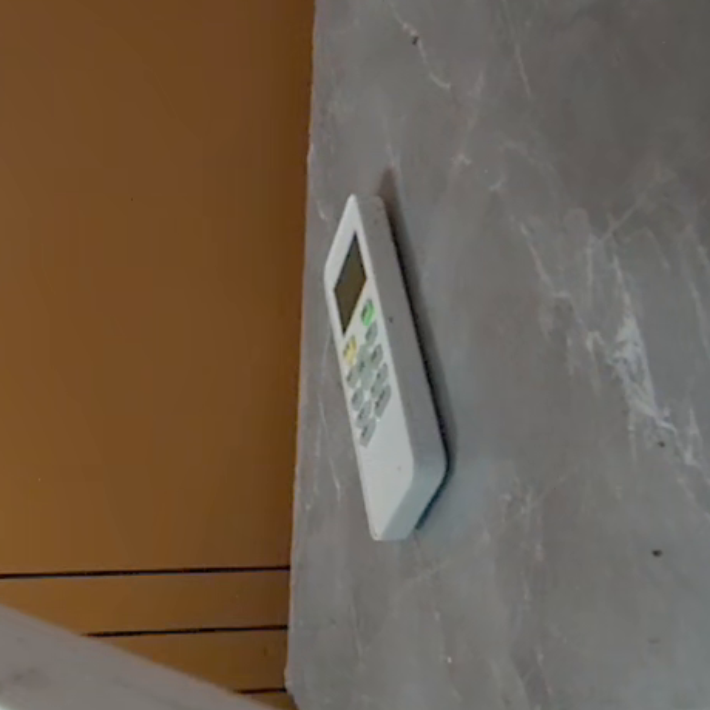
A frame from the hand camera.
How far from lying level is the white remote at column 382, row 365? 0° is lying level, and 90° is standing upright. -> 0°
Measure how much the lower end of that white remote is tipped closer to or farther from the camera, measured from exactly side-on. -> 32° closer to the camera
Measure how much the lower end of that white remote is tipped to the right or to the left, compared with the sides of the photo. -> 10° to the right
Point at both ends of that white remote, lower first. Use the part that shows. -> column 413, row 537 and column 351, row 196
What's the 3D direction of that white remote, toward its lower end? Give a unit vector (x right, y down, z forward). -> [0.15, 0.84, -0.53]
